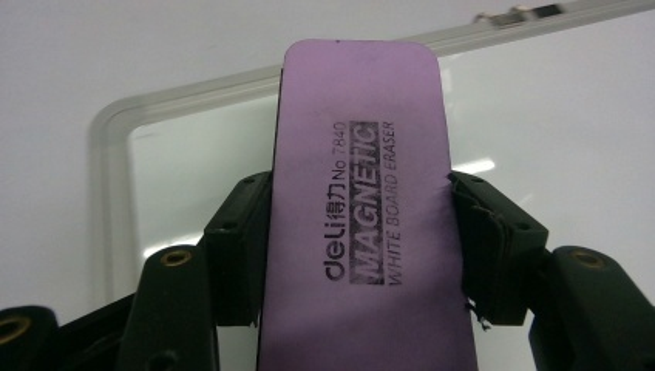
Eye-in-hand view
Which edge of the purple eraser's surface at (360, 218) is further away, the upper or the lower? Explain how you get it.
Normal (right, down, forward): (0.03, -0.39, -0.92)
Result: upper
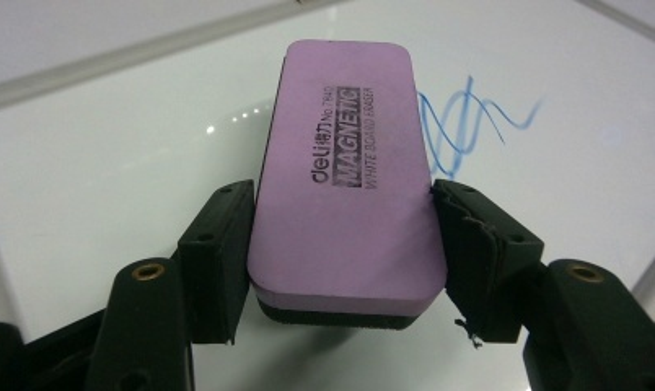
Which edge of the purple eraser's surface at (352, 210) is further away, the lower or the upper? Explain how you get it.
Normal (right, down, forward): (0.09, -0.53, -0.84)
Result: upper
